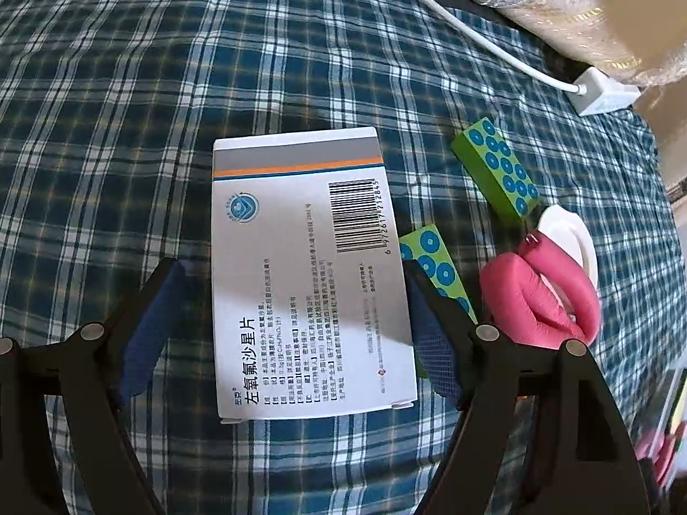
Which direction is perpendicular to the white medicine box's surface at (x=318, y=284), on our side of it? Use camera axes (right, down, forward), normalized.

x=0.11, y=-0.20, z=-0.97

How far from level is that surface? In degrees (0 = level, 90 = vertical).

13 degrees

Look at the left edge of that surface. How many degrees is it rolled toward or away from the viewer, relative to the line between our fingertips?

3 degrees away from the viewer

